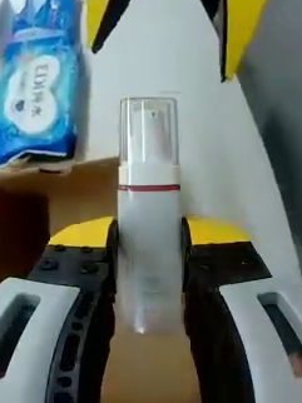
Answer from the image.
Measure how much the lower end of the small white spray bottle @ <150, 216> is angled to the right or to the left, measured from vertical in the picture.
1 deg to the right.
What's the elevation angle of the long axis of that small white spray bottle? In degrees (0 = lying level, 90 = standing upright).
9 deg.
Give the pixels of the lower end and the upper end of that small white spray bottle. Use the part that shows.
<152, 332> and <148, 97>
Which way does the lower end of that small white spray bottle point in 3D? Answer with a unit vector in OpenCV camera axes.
(0.02, 1.00, -0.01)
